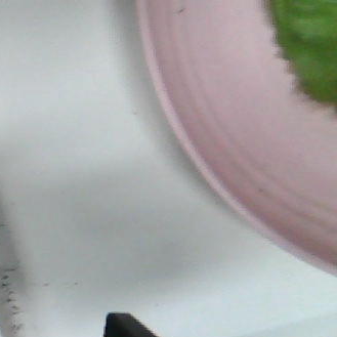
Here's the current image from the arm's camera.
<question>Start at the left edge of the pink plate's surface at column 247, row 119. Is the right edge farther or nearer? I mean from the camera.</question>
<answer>farther</answer>
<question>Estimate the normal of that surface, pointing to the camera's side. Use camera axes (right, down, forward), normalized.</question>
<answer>(0.26, -0.04, -0.96)</answer>
